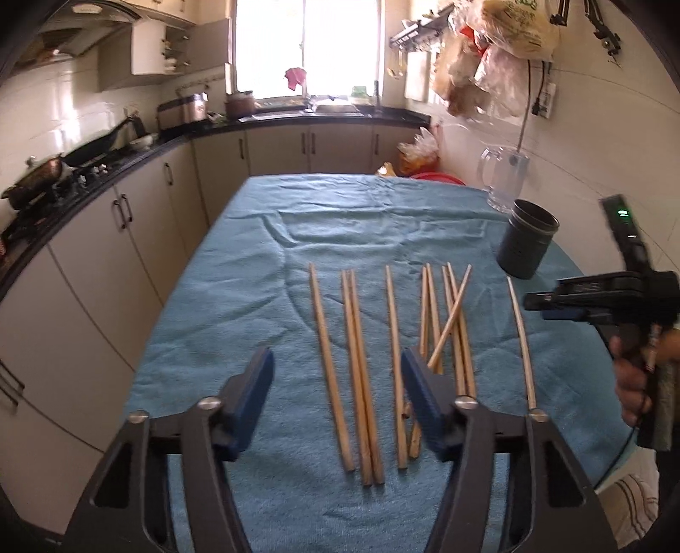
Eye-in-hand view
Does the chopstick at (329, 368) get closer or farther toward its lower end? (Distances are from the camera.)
closer

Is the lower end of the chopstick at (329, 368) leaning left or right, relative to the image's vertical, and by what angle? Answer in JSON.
{"direction": "right", "degrees": 11}

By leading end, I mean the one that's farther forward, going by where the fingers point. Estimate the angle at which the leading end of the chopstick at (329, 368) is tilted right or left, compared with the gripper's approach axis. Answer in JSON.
{"direction": "left", "degrees": 11}

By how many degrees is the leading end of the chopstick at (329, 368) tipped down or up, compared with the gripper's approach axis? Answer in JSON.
{"direction": "up", "degrees": 25}

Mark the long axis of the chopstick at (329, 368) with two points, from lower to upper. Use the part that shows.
(350, 471) and (310, 263)

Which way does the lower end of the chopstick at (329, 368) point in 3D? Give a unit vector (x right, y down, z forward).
[0.18, 0.62, -0.76]

